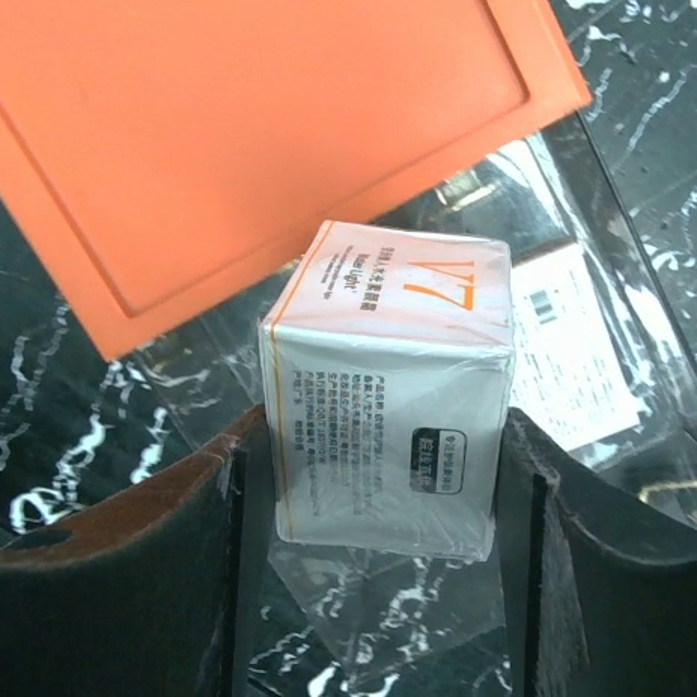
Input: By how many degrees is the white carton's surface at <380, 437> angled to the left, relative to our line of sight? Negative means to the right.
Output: 8
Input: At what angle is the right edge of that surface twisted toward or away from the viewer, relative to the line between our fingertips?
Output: toward by 4°
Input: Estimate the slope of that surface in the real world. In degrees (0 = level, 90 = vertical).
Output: 15°
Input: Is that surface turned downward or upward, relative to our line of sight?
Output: down
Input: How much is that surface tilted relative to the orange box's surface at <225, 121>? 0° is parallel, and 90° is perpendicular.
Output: 16°
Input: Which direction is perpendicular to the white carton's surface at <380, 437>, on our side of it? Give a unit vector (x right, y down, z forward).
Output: [-0.15, 0.48, -0.86]
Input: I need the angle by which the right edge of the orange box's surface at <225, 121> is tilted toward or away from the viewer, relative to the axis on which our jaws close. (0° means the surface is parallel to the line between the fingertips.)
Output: toward by 2°
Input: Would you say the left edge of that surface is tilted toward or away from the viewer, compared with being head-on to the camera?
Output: away
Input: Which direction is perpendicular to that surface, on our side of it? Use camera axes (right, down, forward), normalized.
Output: [-0.13, 0.23, -0.96]
